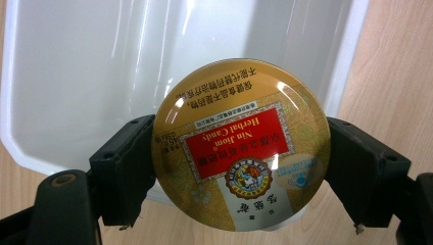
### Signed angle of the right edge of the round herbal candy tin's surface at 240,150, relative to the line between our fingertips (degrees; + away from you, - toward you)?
-2

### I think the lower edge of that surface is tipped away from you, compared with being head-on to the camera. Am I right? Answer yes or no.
Yes.

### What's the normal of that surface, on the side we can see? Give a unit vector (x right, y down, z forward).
(-0.04, 0.20, -0.98)

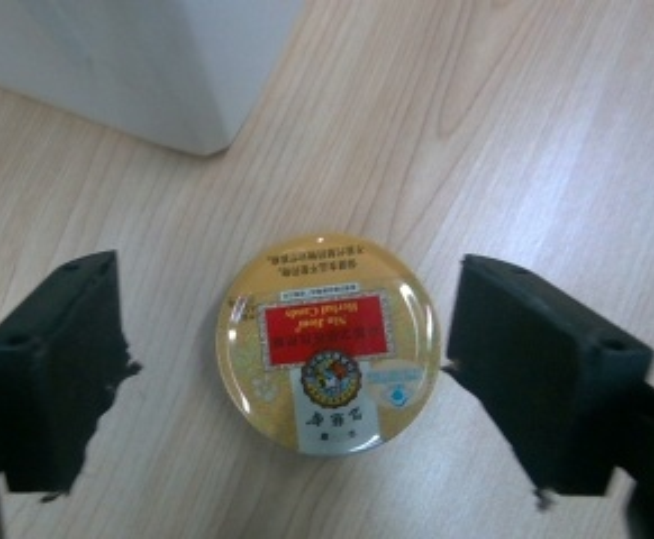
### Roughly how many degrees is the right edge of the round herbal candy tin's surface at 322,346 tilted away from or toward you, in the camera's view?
Away from me by 2°.

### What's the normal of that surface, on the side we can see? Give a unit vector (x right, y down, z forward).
(0.04, -0.17, -0.98)

